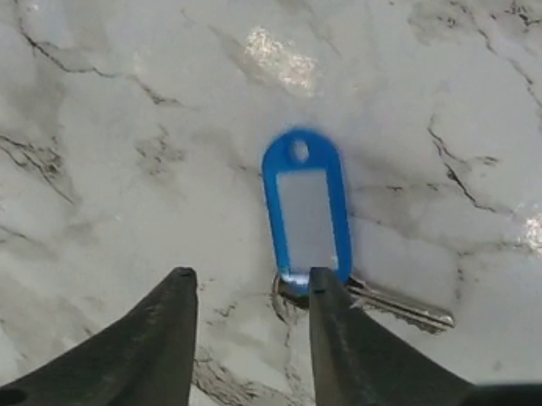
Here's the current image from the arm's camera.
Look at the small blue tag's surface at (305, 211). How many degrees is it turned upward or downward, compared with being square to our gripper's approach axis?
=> 29° up
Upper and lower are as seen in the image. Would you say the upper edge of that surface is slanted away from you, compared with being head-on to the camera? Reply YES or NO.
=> NO
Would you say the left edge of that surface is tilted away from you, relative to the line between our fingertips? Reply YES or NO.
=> YES
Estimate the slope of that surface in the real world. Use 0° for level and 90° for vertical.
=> 2°
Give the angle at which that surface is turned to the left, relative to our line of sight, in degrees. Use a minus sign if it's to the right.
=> 15
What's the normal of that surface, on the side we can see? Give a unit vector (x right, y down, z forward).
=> [-0.30, 0.35, -0.89]
